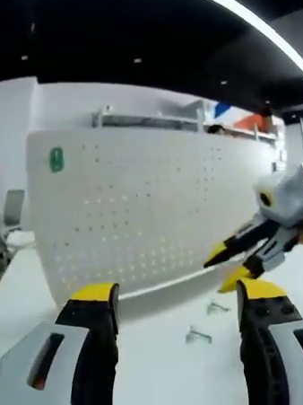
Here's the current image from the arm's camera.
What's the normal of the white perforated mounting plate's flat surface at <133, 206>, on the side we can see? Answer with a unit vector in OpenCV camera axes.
[0.39, 0.11, -0.91]

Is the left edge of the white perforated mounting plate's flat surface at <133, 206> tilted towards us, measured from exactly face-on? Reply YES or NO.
YES

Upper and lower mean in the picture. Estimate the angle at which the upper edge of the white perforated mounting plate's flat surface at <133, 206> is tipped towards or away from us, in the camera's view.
Towards by 8°.

